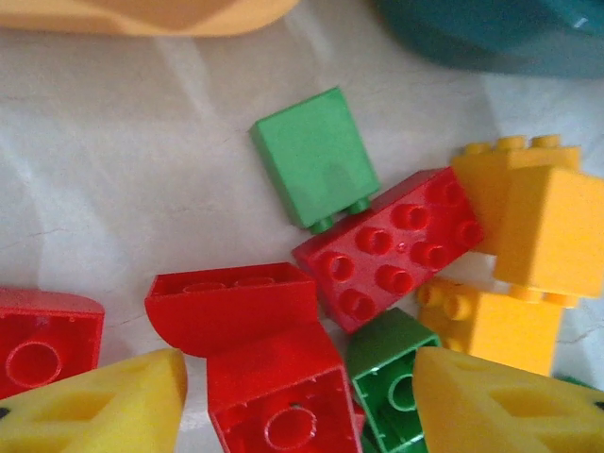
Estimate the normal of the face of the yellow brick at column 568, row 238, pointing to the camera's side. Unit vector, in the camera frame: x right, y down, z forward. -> [0.27, 0.08, -0.96]
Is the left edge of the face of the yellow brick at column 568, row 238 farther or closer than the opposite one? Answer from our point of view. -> Closer.
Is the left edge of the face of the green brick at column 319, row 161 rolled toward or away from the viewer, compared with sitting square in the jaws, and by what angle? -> Toward by 15 degrees.
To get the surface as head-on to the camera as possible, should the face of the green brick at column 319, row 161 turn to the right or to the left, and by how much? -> Turn it left by 18 degrees.
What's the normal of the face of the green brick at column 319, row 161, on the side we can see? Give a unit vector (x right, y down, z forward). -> [0.27, 0.08, -0.96]
